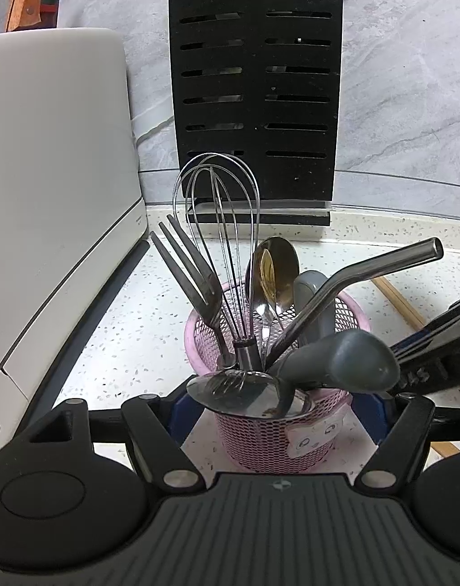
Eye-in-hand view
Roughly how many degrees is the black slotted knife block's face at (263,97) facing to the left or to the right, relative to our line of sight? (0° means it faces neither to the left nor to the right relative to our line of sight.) to the left by 7°
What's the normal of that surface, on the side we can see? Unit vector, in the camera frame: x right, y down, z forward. x=-0.18, y=0.61, z=-0.77
